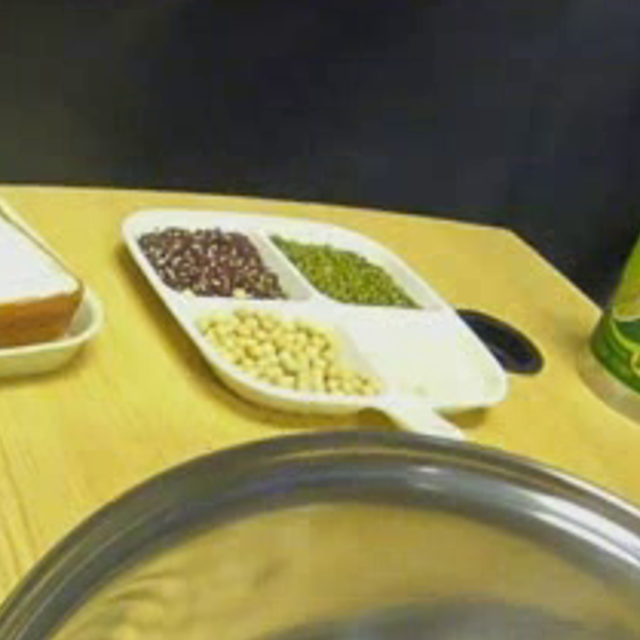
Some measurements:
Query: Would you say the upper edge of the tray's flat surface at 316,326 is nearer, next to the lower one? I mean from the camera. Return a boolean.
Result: False
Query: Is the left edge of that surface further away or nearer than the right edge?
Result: Nearer.
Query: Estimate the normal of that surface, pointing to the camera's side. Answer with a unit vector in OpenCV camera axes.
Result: x=0.33, y=-0.82, z=-0.47
